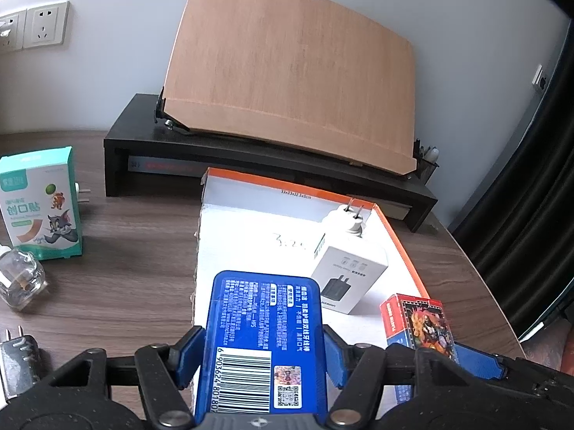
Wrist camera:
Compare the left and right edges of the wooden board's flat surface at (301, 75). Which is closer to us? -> left
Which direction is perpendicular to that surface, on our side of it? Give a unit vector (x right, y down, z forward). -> (0.38, 0.09, -0.92)
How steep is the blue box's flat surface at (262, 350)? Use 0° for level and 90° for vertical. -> 11°
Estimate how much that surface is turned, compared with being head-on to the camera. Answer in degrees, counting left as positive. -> -6
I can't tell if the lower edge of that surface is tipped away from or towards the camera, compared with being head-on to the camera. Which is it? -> towards
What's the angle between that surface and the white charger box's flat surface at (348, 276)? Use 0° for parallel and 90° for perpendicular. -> 84°
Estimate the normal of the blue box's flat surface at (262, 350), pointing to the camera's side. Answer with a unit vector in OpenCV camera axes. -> (0.16, -0.76, -0.63)
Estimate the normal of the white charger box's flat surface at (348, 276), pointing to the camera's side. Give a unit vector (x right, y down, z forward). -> (-0.08, 0.55, -0.83)
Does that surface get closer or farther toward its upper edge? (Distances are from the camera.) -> closer
